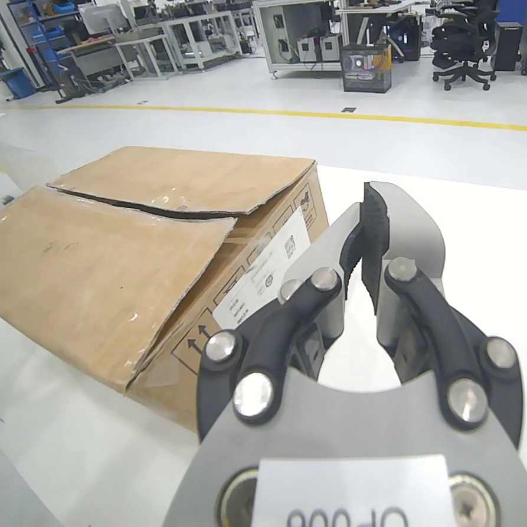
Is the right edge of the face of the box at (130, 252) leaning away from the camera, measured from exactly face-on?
no

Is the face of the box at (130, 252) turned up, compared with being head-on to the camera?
yes

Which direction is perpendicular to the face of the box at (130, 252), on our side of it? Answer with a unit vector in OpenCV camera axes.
(-0.33, -0.65, -0.69)

